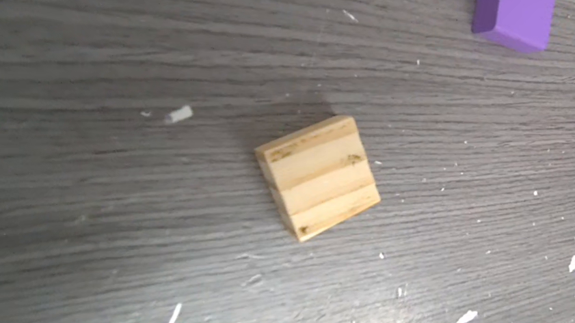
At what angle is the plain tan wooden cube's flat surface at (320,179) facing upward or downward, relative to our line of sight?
7° down
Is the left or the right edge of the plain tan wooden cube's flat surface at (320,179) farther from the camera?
Right
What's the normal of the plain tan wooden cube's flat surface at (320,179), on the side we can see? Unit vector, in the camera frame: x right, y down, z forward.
[0.27, 0.09, -0.96]
